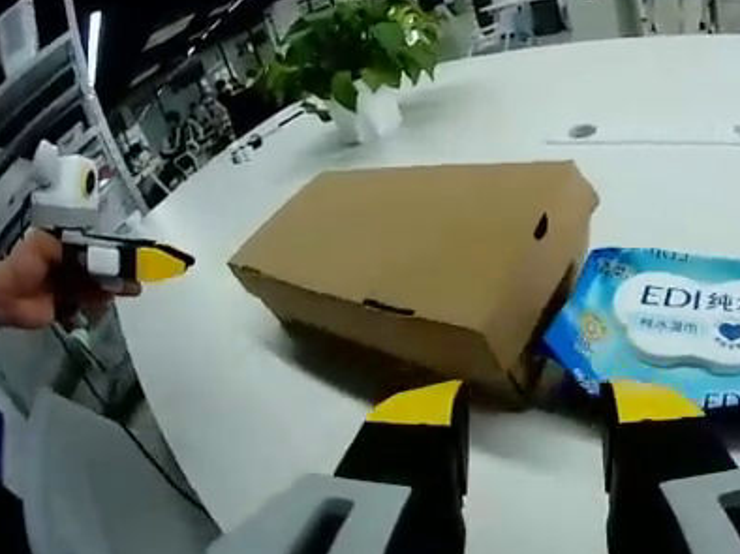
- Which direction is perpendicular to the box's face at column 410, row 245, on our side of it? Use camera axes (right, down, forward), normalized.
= x=-0.49, y=-0.66, z=-0.57
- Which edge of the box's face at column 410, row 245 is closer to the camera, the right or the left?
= The right edge.
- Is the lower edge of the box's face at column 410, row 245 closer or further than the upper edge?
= Closer.
